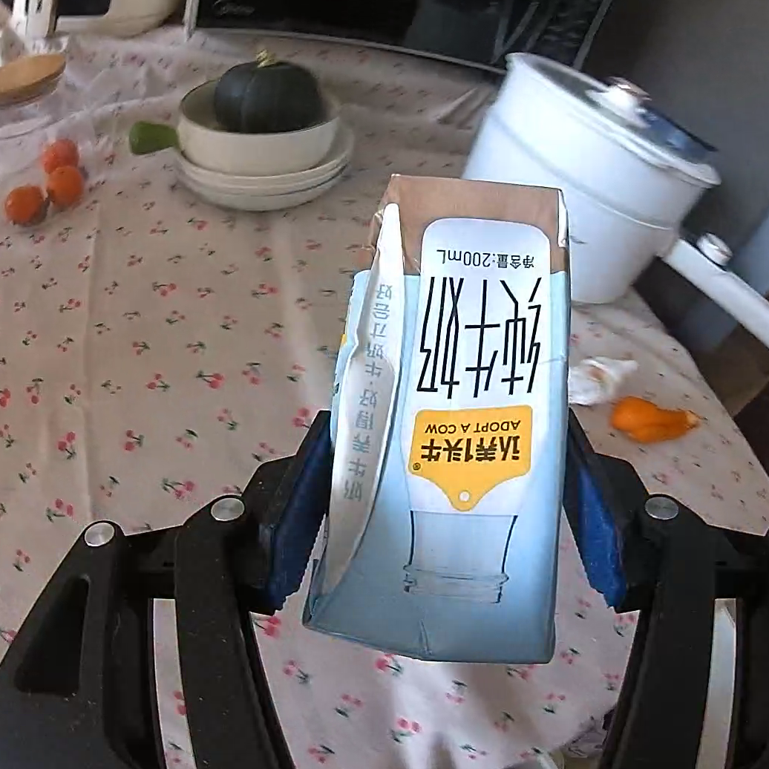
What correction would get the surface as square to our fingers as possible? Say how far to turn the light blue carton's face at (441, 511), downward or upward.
turn it down by 41 degrees
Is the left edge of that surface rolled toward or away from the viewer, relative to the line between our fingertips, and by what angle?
away by 1 degree
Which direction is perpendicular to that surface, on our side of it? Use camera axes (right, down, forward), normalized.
x=-0.13, y=-0.28, z=-0.95
